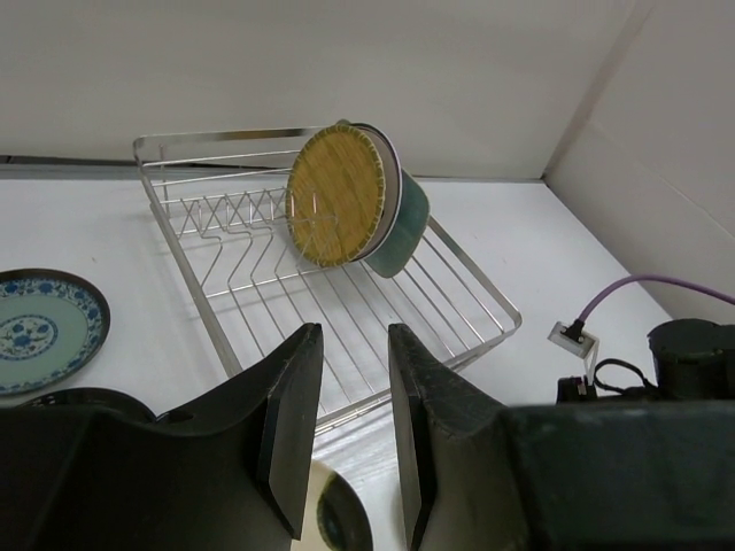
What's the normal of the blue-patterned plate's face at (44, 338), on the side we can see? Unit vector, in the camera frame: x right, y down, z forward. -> (0.29, -0.68, -0.68)
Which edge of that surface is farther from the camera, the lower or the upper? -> the upper edge
